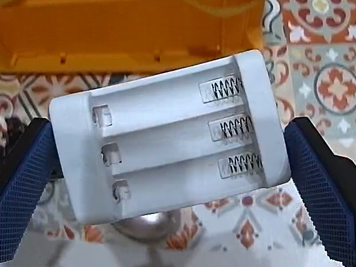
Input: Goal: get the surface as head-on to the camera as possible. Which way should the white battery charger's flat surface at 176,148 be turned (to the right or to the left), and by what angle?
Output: Turn it 1 deg right
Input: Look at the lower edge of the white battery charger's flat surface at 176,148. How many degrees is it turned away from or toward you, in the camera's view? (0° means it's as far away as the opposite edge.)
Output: 6 deg away
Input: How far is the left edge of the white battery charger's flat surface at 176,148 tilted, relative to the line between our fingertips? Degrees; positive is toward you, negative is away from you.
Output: -2
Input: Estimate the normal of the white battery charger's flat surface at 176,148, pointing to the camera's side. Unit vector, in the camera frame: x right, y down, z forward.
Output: [-0.02, 0.07, -1.00]
